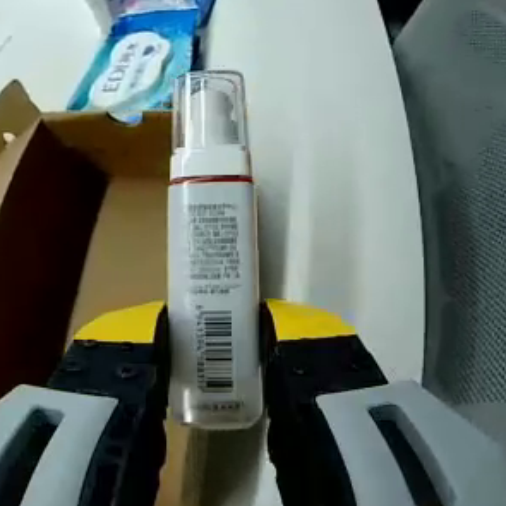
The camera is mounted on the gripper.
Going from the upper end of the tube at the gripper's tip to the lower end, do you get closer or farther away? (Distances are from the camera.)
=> Closer.
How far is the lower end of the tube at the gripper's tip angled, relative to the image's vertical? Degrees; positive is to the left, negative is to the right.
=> -1
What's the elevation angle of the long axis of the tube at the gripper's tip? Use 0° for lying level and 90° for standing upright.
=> 11°.
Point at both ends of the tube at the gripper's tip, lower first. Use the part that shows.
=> 214,428 and 208,71
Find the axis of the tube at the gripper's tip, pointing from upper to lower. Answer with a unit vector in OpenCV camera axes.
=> x=0.05, y=0.99, z=-0.13
